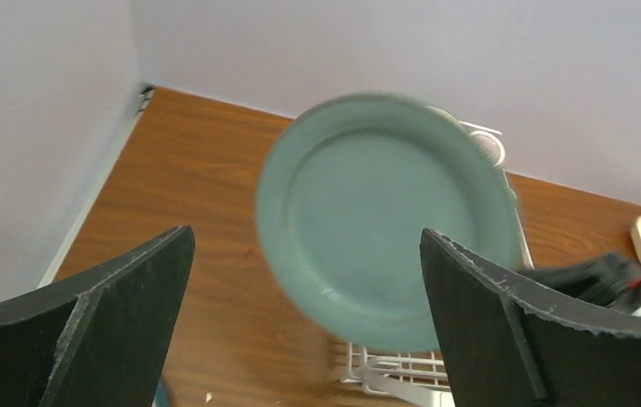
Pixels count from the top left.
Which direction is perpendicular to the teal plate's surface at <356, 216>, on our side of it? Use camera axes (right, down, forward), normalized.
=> (-0.32, 0.34, -0.88)
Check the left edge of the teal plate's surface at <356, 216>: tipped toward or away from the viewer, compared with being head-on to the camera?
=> Away
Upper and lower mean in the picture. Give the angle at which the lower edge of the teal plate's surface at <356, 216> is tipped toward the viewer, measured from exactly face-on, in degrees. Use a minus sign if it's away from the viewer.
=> -23
